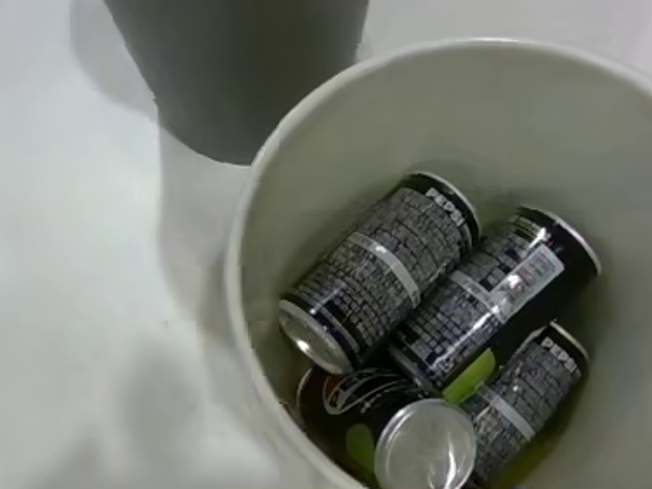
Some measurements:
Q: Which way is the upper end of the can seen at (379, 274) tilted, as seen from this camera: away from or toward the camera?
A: away from the camera
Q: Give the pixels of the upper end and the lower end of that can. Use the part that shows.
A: (456, 190) and (305, 354)
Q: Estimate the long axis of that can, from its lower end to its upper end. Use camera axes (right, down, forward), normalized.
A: (0.65, -0.69, 0.32)
